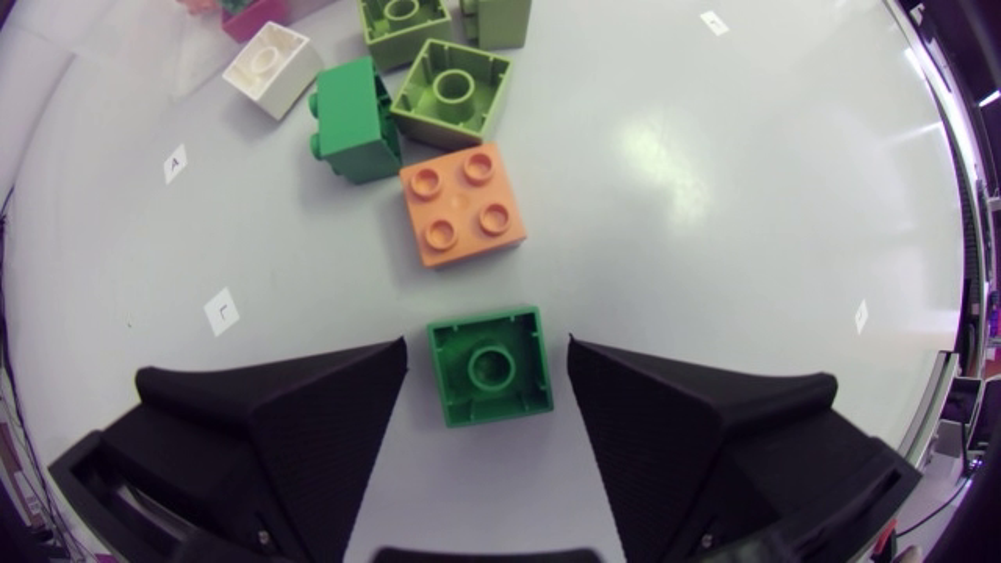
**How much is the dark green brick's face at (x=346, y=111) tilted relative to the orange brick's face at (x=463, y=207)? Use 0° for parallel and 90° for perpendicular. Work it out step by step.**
Normal (right, down, forward): x=0.06, y=0.00, z=-1.00
Other normal: x=0.06, y=-0.02, z=-1.00
Result: 1°.

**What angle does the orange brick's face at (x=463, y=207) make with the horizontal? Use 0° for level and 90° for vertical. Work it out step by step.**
Normal (right, down, forward): x=0.06, y=-0.02, z=-1.00
Up: x=0.05, y=-0.01, z=-1.00
Result: 1°.

